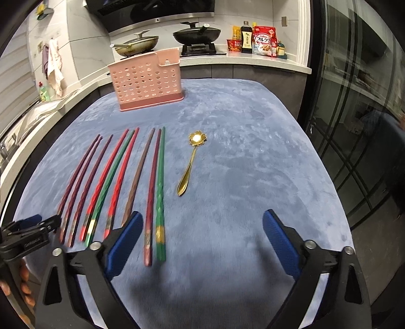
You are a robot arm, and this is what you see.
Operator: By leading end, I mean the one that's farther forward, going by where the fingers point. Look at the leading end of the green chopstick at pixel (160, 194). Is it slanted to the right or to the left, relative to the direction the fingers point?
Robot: left
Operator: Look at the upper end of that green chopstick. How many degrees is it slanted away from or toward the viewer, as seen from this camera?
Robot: 42 degrees away
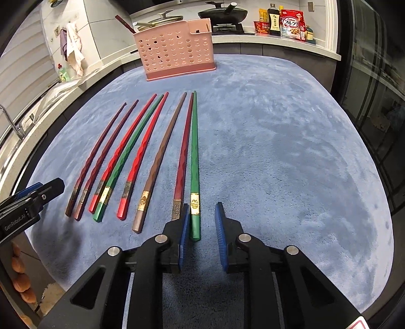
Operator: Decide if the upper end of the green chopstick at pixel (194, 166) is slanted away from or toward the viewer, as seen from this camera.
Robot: away
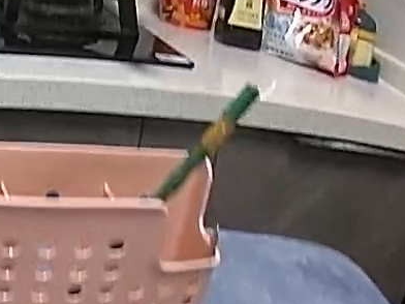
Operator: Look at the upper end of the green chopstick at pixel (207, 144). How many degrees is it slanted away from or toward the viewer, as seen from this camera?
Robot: 11 degrees toward
